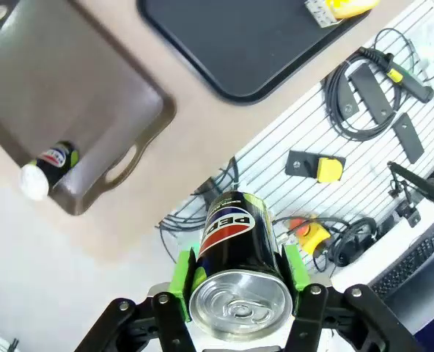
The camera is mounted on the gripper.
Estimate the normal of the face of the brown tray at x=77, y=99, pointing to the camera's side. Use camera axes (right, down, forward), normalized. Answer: (0.07, 0.38, -0.92)
